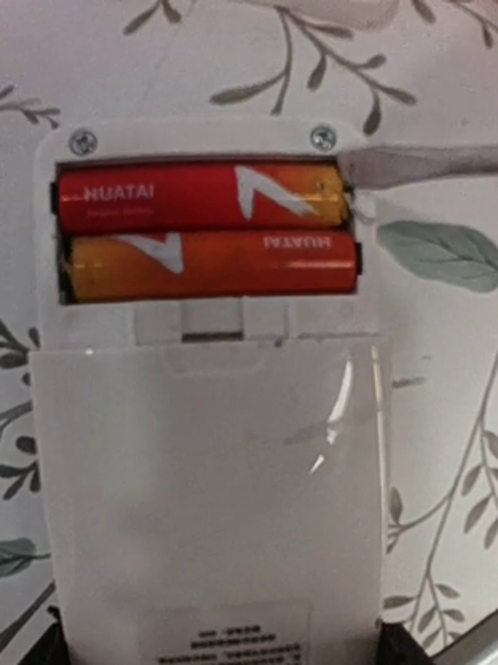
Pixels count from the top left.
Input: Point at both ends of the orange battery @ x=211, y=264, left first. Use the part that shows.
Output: x=64, y=273 and x=358, y=261
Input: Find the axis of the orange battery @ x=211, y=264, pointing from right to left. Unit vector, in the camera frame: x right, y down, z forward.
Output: x=-0.99, y=0.04, z=-0.12
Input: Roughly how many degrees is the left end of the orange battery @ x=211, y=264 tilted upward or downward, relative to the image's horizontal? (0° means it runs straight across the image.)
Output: down by 2°
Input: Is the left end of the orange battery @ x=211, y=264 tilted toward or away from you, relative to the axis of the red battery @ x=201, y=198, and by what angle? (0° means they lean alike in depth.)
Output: 0°
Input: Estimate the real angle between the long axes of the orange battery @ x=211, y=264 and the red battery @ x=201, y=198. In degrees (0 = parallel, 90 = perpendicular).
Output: 1°
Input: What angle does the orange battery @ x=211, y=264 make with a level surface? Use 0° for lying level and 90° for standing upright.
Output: 3°
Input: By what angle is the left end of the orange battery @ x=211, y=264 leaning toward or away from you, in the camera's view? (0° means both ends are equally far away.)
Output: toward by 4°
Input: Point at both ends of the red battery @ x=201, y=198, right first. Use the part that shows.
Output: x=347, y=199 and x=56, y=204
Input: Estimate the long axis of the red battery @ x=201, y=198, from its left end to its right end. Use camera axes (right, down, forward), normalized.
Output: x=0.99, y=-0.03, z=0.12
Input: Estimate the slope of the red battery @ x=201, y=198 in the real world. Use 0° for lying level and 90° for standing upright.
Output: 3°
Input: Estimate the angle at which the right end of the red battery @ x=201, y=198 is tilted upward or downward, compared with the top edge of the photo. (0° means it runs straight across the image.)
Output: up by 1°
